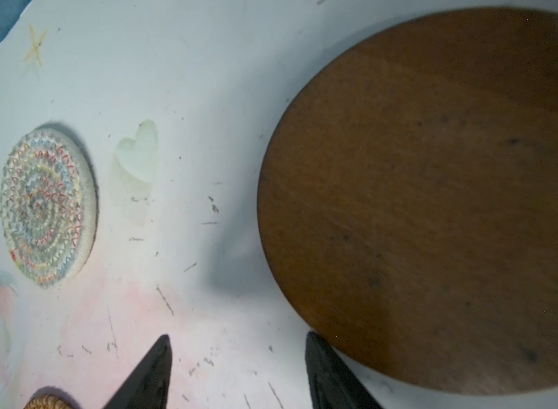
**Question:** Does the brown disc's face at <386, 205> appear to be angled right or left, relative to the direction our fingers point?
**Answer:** left

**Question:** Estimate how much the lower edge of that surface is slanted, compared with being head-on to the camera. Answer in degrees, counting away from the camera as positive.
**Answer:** 1

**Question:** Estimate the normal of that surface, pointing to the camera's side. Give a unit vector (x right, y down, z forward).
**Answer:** (-0.18, 0.01, -0.98)

